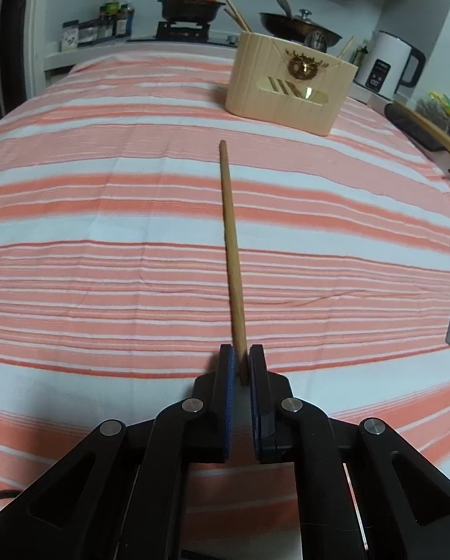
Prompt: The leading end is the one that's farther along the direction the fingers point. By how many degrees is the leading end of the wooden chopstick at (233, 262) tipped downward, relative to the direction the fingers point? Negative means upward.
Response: -41

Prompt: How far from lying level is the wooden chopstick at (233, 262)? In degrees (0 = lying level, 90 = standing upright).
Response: 1 degree.

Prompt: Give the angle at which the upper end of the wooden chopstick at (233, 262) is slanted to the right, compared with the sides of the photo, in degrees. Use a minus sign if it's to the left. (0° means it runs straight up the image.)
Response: -5

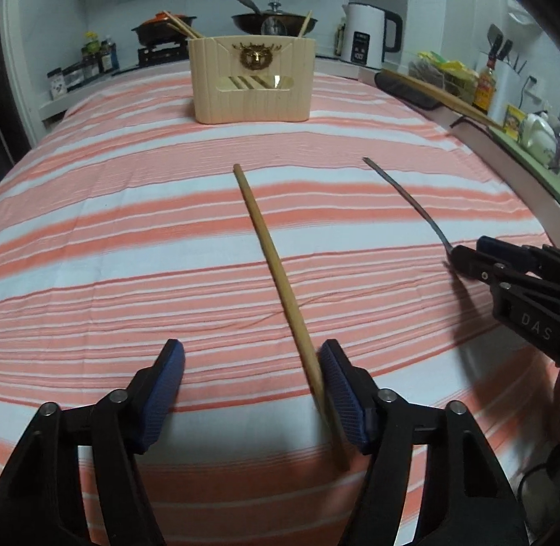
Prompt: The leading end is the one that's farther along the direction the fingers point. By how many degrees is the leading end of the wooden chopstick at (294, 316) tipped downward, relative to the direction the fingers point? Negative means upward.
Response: -38

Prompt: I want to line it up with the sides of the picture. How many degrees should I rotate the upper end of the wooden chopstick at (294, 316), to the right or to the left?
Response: Turn it to the right by 20 degrees.

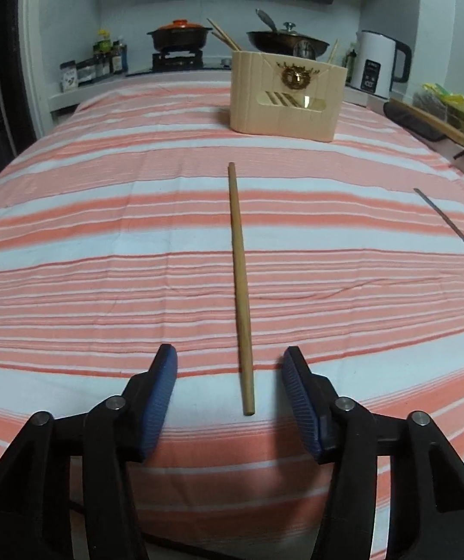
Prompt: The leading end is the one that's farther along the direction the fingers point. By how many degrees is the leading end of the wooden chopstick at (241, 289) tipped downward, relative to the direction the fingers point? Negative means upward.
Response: -35

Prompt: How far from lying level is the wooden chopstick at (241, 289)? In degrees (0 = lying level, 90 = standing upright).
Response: 1 degree.

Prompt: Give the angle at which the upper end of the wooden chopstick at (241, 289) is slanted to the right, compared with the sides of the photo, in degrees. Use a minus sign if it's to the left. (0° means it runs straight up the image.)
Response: -4

